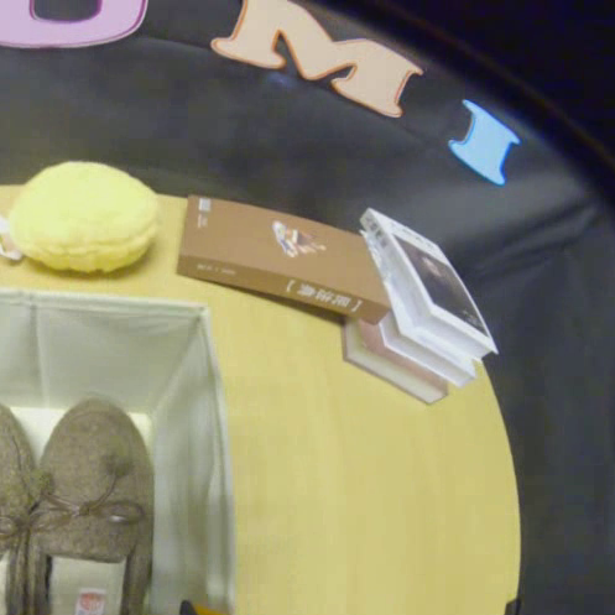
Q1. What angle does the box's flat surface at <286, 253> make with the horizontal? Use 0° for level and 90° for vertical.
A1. 11°

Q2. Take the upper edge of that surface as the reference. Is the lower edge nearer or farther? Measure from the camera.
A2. nearer

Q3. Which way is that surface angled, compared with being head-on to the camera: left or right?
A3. right

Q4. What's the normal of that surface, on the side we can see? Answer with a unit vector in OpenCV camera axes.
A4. (0.38, -0.67, -0.64)

